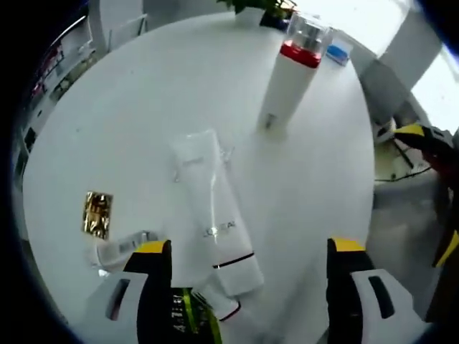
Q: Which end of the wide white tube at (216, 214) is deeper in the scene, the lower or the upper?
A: the upper end
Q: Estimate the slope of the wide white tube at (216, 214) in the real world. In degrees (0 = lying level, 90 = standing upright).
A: 10 degrees
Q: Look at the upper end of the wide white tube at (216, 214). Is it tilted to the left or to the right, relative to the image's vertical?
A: to the left
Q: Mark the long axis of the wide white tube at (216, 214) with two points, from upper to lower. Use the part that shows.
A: (191, 134) and (248, 291)
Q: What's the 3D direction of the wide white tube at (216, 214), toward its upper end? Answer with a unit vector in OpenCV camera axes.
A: [-0.34, -0.80, 0.50]
